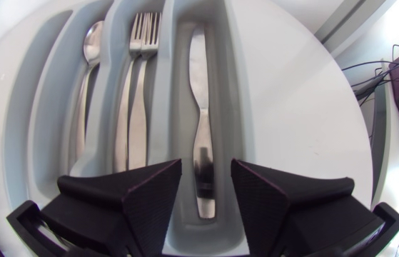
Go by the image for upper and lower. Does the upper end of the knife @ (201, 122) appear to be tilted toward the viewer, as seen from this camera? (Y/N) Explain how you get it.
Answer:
Ends: upper (197, 25); lower (207, 218)
Axis, lower to upper (right, down, forward): (-0.05, -0.98, 0.19)
Result: N
